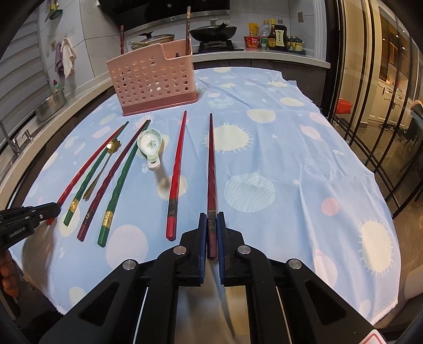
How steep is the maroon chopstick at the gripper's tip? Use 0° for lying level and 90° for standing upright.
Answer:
4°
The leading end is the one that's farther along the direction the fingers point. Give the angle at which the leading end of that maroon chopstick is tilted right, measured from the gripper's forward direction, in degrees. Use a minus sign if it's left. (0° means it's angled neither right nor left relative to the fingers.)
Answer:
-1
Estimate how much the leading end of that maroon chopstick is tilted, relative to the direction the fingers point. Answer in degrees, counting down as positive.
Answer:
-30
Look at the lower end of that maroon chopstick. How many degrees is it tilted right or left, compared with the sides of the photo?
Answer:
right by 1°
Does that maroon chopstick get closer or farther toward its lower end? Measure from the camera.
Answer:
closer
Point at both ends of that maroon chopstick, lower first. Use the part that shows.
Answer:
(212, 260) and (211, 113)
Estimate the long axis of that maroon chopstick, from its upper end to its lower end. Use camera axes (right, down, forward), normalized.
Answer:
[0.01, 0.67, -0.74]
